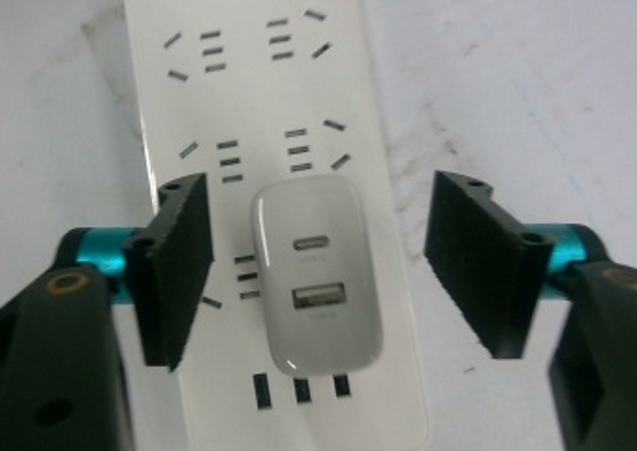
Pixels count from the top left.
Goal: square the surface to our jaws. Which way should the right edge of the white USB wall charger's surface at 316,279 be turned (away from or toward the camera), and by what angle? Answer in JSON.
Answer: {"turn": "away", "degrees": 4}
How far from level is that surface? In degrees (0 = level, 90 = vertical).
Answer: 3 deg
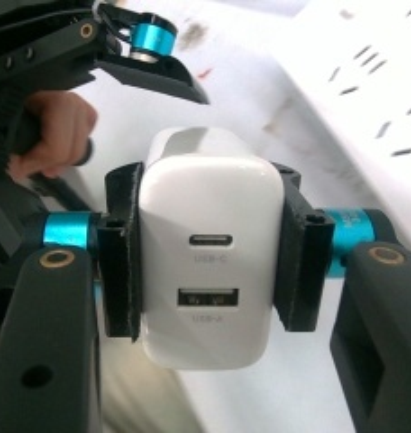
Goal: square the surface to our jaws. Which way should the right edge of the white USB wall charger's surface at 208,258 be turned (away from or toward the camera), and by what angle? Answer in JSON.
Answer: {"turn": "away", "degrees": 1}
